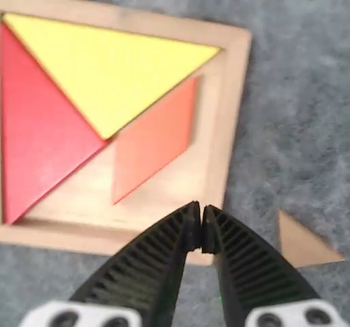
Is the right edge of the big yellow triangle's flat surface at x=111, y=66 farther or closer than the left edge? Closer.
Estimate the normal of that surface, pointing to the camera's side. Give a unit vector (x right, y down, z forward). [-0.11, 0.14, -0.98]
